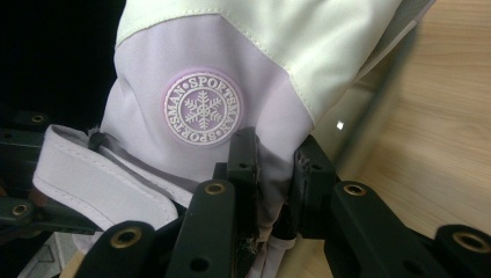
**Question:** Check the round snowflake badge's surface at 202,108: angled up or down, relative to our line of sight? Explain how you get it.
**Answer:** Normal (right, down, forward): x=0.07, y=0.37, z=-0.93
Result: down

